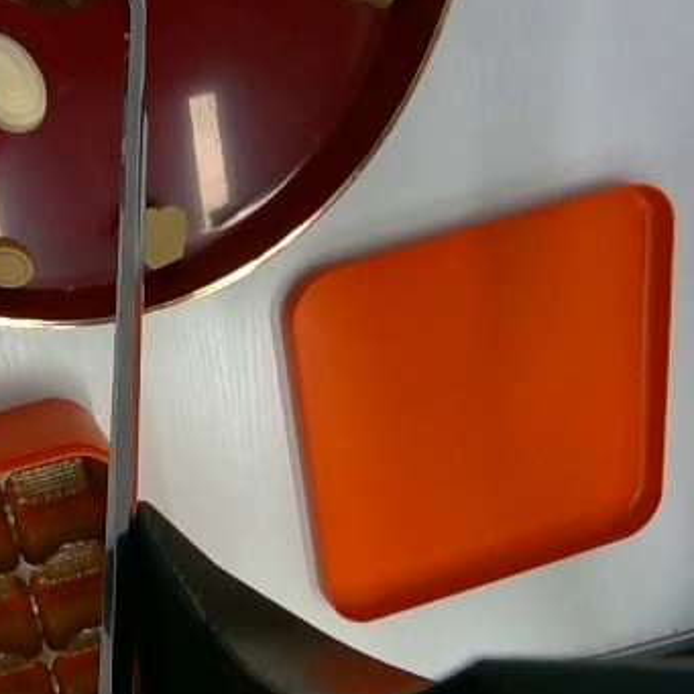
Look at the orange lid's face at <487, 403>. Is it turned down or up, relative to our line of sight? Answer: down
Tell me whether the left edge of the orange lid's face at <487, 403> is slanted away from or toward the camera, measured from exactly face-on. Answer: toward
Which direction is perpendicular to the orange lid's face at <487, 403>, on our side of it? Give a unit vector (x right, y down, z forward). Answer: x=0.48, y=0.26, z=-0.84
